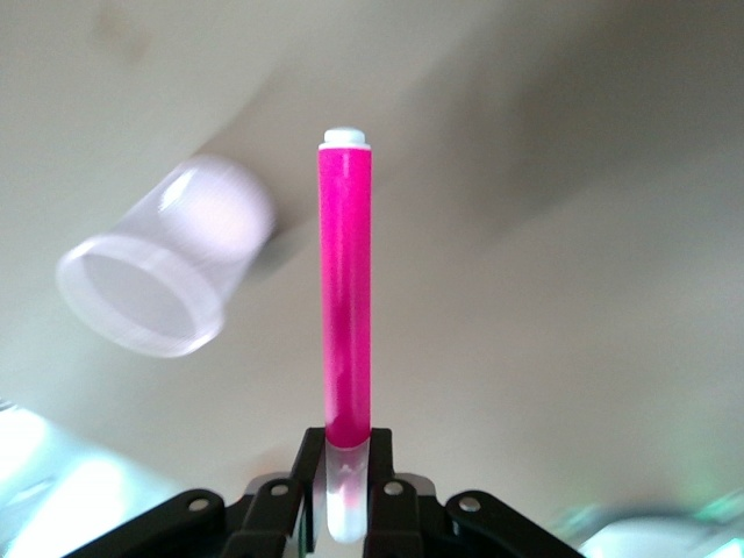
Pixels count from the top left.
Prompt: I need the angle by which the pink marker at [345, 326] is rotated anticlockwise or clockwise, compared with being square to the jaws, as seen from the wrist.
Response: 2 degrees clockwise.

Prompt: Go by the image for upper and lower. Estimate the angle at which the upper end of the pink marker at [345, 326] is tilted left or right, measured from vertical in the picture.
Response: 0 degrees.

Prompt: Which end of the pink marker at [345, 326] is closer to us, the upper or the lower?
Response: Upper.

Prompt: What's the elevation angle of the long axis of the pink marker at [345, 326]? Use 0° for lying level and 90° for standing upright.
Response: 26 degrees.

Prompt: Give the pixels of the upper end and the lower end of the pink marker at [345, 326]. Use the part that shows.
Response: [345, 128] and [346, 541]

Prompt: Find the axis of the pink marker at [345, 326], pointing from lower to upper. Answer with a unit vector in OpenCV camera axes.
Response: (0.02, -0.95, -0.30)

